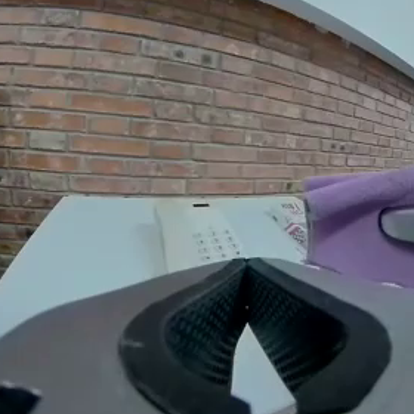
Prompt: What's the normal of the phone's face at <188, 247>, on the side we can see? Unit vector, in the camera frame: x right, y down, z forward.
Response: x=0.39, y=-0.79, z=-0.47

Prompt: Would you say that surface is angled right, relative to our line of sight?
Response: yes

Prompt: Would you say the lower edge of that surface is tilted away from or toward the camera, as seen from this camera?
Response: toward the camera

